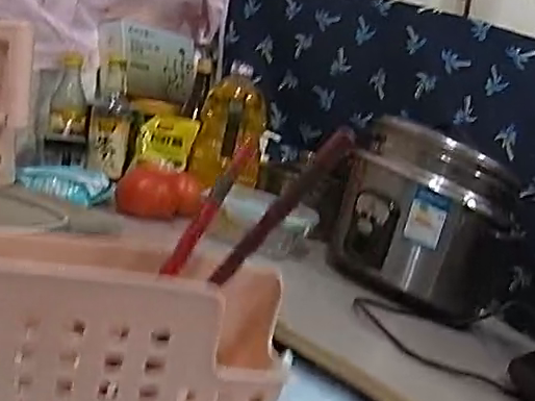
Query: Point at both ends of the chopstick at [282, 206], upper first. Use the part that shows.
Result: [350, 130] and [213, 284]
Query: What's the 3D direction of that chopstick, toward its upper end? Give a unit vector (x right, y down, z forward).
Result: [0.64, -0.76, -0.07]
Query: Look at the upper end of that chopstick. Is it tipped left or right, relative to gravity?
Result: right
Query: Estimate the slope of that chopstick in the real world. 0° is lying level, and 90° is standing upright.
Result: 65 degrees
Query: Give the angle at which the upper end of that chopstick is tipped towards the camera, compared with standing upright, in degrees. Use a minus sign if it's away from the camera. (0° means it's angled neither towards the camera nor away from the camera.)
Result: -2
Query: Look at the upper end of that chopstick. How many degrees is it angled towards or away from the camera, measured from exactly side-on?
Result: towards the camera by 4 degrees
